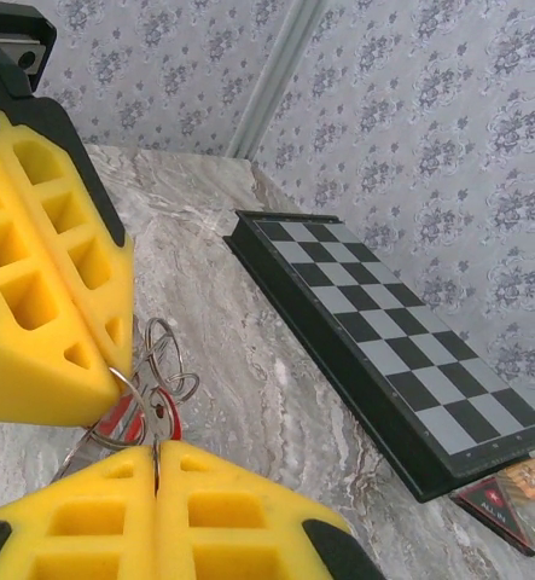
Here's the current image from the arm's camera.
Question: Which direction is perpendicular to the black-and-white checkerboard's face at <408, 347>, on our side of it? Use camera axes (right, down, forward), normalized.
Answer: (0.44, -0.73, -0.53)

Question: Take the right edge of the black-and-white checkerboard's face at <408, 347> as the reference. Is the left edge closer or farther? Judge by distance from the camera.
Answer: closer

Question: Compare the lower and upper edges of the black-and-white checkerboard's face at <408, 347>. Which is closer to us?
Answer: the lower edge

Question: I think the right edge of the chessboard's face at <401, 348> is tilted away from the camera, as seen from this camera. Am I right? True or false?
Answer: true

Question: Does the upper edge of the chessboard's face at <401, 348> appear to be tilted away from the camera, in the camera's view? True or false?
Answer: true

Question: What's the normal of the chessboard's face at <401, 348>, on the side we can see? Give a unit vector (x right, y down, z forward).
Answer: (0.43, -0.73, -0.53)

